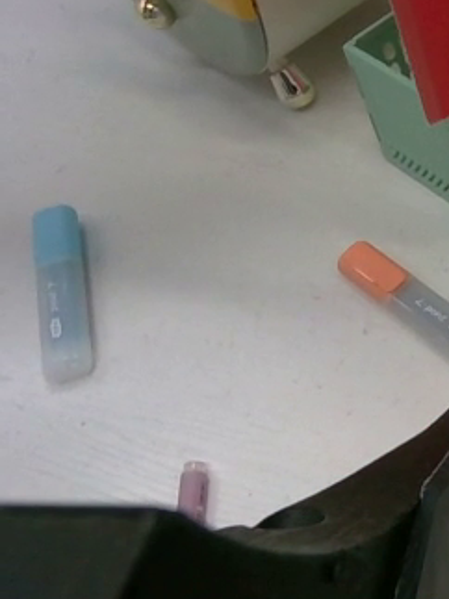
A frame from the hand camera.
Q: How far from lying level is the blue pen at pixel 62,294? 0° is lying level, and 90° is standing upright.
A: 4 degrees
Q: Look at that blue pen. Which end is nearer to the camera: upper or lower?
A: the lower end
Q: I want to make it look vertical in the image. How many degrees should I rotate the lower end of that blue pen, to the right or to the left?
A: turn it to the left by 5 degrees
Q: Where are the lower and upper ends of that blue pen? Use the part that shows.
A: 71,382 and 54,204
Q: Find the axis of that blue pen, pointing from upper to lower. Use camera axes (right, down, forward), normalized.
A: x=0.15, y=0.81, z=-0.57
